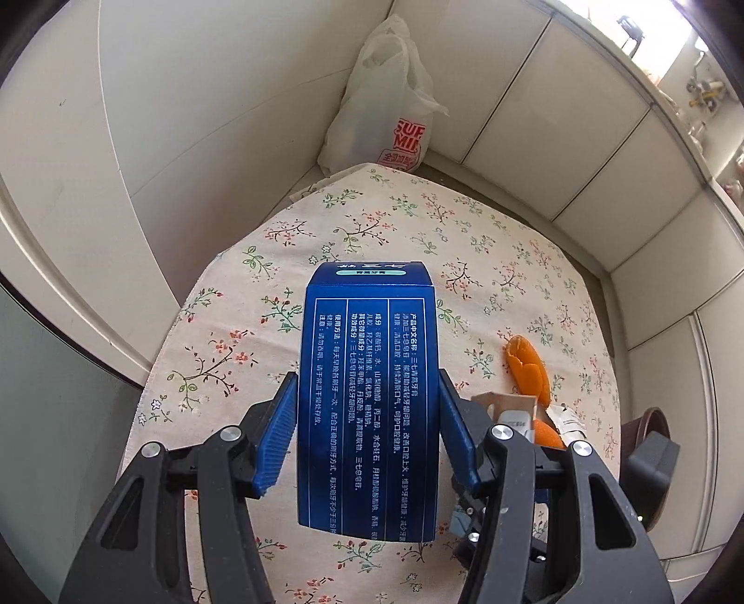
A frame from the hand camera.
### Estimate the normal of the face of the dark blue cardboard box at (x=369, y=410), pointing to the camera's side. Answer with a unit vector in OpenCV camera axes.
[-0.10, -0.35, -0.93]

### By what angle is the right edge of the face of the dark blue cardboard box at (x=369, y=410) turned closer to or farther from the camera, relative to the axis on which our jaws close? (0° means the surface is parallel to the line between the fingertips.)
8° closer.

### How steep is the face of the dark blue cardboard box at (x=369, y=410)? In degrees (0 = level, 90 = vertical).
25°.

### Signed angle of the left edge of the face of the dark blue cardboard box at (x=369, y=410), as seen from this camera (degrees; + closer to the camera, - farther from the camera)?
-6

